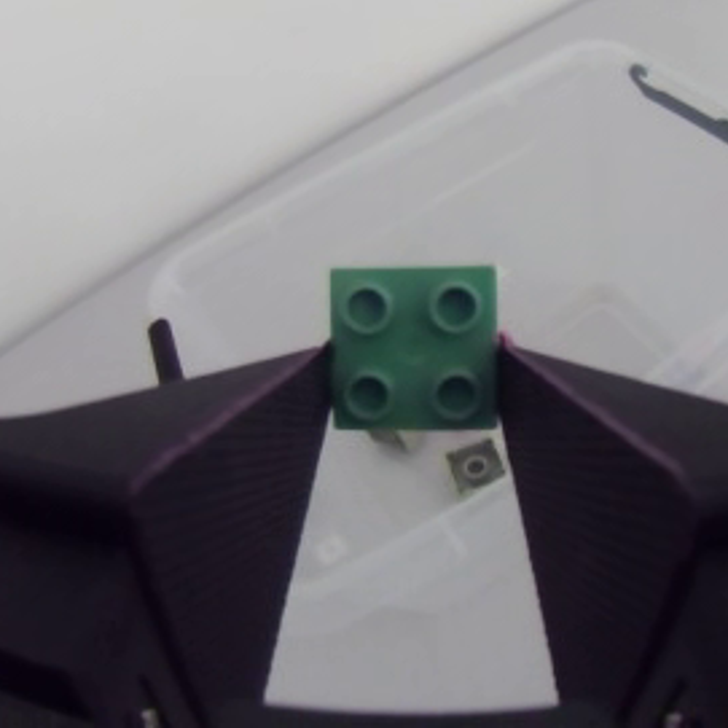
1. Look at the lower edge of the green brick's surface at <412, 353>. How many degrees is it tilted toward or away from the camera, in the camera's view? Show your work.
Normal (right, down, forward): (-0.13, 0.13, -0.98)
Result: 7° away
